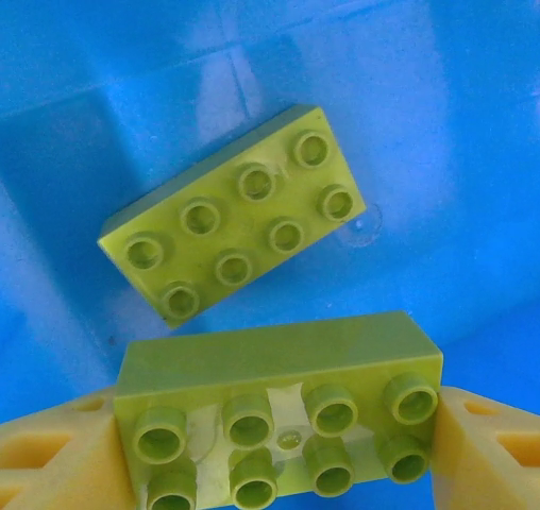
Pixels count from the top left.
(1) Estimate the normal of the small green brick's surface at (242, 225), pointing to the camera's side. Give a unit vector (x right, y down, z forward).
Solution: (0.23, 0.31, -0.92)
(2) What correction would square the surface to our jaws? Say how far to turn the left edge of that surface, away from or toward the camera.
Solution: Turn it away from the camera by 15°.
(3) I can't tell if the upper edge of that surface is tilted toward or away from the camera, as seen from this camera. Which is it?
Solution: Toward the camera.
